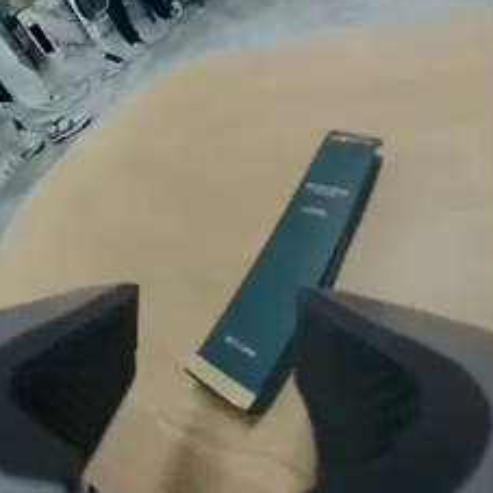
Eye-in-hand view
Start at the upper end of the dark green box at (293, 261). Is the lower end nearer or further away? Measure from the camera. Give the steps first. Ends: lower (214, 394); upper (357, 130)
Axis, upper to lower (right, down, forward): [-0.51, 0.82, -0.25]
Result: Nearer
